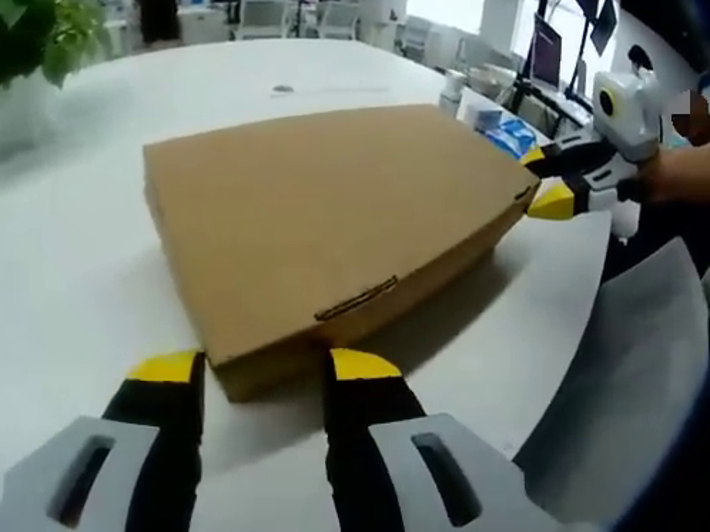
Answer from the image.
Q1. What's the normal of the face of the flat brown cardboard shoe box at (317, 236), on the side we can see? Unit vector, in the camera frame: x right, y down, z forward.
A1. [0.25, -0.60, -0.76]

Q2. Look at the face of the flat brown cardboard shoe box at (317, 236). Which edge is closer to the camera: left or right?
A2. left

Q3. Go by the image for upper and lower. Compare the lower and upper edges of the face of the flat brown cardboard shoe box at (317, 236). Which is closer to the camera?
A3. lower

